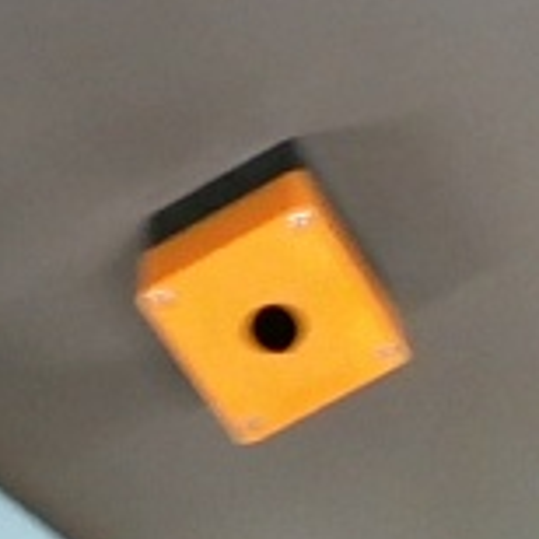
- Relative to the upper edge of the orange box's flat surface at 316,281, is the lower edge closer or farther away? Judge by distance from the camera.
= Farther away
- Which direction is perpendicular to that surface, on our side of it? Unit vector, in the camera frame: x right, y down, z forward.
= (0.05, 0.48, -0.87)
